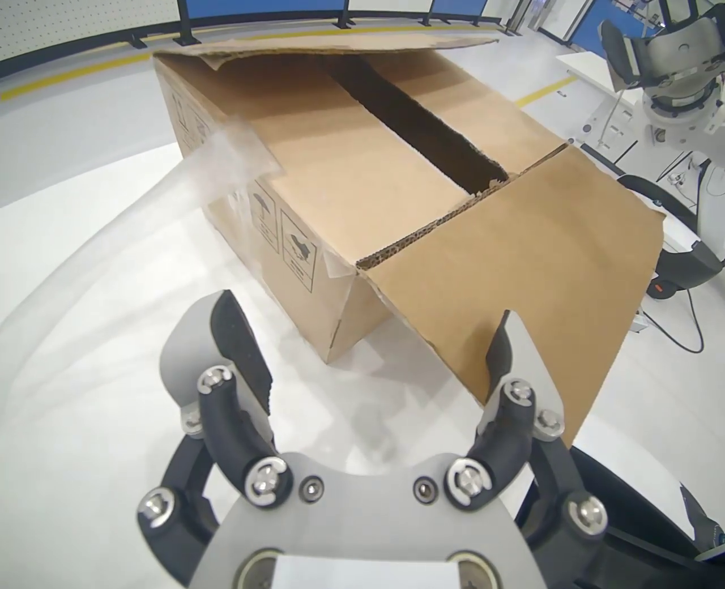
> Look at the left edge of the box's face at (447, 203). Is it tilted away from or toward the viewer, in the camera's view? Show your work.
Normal (right, down, forward): (0.21, -0.49, -0.84)
Result: Toward the viewer.
